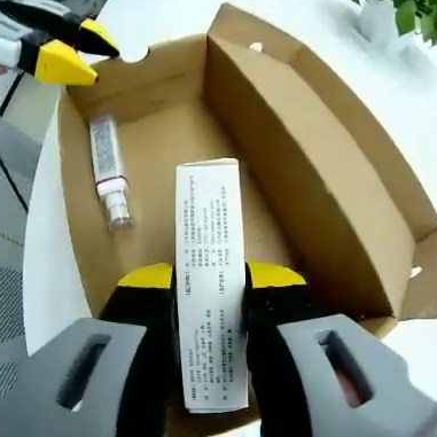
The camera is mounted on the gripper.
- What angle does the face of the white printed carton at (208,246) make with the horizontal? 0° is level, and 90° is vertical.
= 8°.
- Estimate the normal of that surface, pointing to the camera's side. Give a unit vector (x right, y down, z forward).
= x=0.02, y=-0.16, z=-0.99
